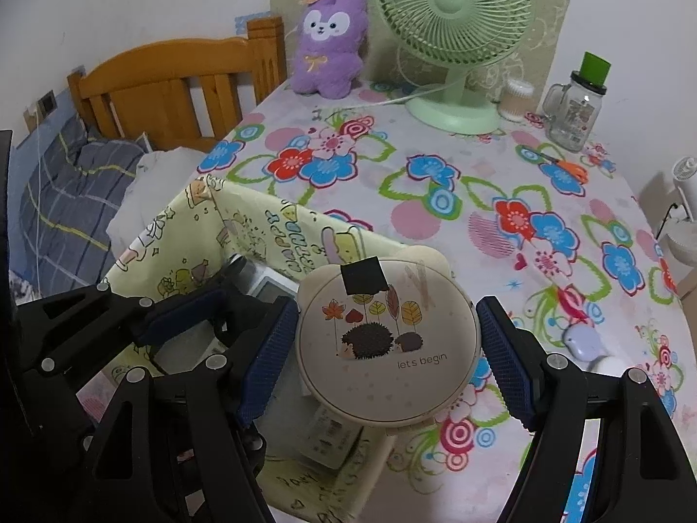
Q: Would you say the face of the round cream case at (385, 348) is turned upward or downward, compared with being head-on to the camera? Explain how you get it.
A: Normal (right, down, forward): [-0.19, -0.57, -0.80]
Result: Up
